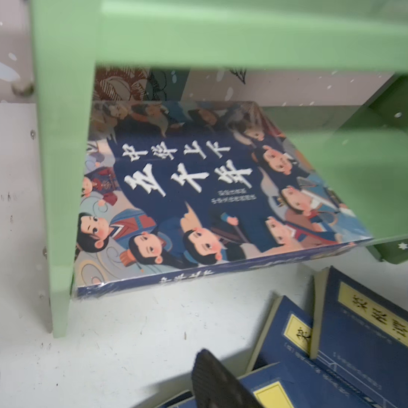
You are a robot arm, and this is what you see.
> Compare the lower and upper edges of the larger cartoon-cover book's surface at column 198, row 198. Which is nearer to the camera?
The lower edge.
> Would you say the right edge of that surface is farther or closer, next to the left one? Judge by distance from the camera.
Farther.
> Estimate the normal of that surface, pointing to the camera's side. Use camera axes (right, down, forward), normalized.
(0.43, -0.61, -0.67)
